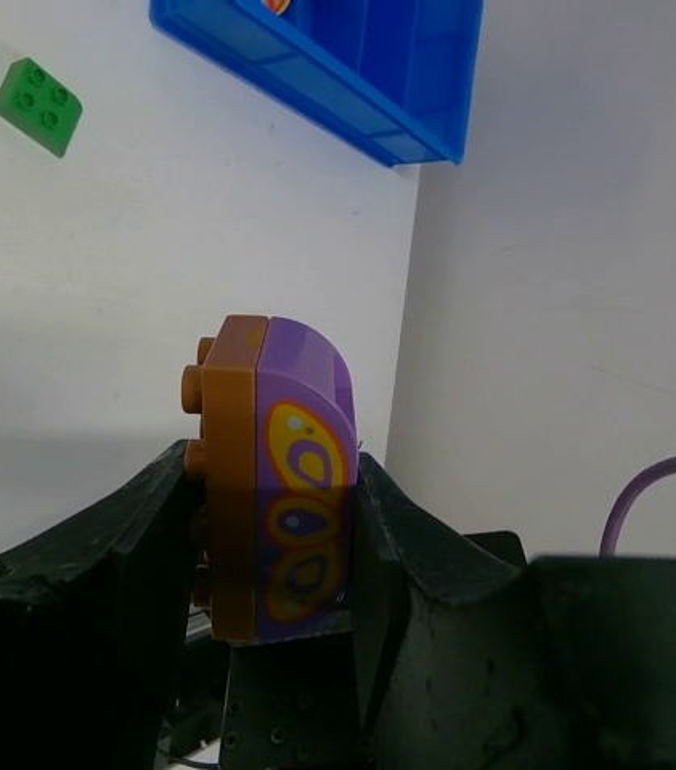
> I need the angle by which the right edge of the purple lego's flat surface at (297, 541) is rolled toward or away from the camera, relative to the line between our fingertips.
3 deg away.
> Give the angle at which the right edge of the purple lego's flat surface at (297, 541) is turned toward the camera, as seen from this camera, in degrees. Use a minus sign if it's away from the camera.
-4
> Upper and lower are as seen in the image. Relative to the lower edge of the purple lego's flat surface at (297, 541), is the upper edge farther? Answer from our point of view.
No.
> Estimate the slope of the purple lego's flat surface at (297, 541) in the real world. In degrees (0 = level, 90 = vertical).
50 deg.
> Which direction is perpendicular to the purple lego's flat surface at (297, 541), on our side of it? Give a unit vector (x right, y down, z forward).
x=0.11, y=0.40, z=-0.91
